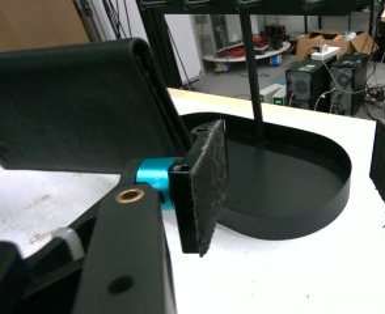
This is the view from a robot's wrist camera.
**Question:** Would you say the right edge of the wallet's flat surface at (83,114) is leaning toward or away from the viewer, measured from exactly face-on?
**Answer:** Toward

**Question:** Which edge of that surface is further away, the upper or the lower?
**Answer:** Lower

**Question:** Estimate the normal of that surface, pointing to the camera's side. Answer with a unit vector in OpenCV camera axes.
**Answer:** (-0.45, 0.59, -0.67)

